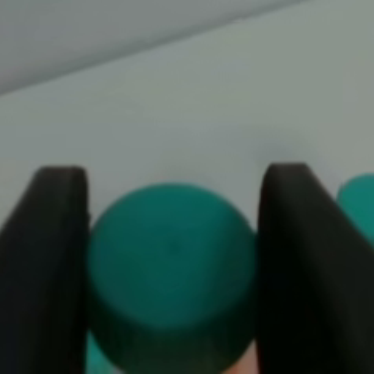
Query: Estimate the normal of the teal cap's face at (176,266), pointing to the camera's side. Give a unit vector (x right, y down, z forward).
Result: x=0.10, y=-0.60, z=-0.79
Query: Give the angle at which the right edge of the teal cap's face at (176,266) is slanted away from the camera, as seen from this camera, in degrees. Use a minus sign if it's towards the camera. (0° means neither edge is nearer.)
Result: 6
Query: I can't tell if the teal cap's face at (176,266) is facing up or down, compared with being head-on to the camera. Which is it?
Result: up
